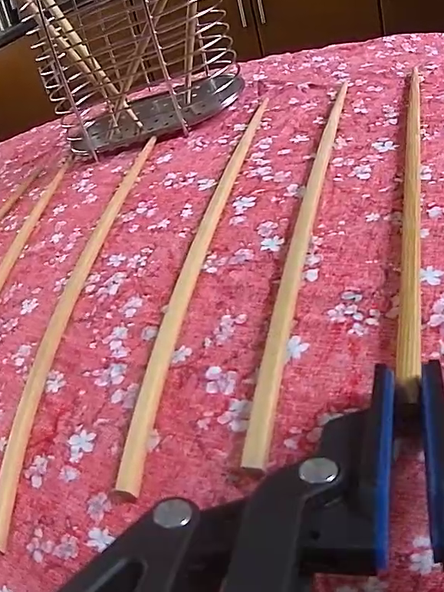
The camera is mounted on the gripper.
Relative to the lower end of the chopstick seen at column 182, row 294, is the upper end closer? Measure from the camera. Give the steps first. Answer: Ends: upper column 265, row 99; lower column 126, row 496
Axis, lower to upper (right, down, forward): x=0.21, y=-0.72, z=0.66
Result: no
